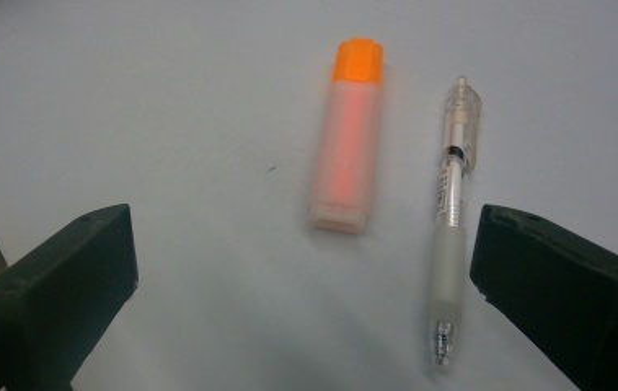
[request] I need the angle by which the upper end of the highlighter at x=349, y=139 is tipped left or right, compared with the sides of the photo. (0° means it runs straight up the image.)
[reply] right by 8 deg
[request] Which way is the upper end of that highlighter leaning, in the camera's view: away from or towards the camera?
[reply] away
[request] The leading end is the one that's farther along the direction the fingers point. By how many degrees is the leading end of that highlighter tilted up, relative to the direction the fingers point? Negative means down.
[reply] 44
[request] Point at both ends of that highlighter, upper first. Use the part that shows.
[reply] x=363, y=38 and x=336, y=231
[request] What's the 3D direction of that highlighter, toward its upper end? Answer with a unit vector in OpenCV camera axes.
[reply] [0.16, -0.86, 0.48]
